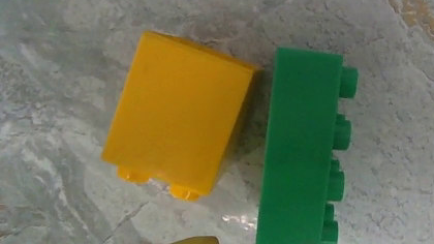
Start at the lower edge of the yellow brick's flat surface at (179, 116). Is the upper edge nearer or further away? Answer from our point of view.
nearer
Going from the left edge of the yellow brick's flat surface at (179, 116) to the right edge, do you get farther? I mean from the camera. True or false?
false
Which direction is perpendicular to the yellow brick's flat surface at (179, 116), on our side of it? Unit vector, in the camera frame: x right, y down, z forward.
(-0.19, 0.15, -0.97)
